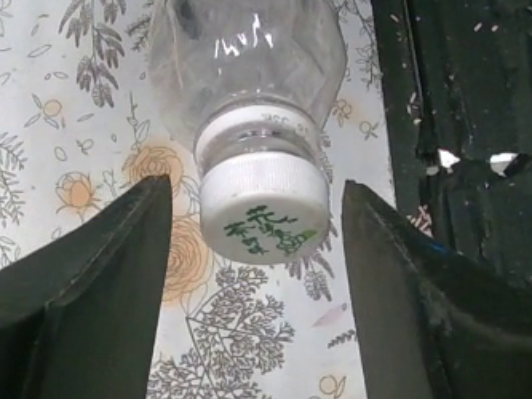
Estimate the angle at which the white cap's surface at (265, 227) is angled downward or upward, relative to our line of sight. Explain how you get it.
Normal (right, down, forward): (0.06, 0.75, -0.66)
Result: 51 degrees down
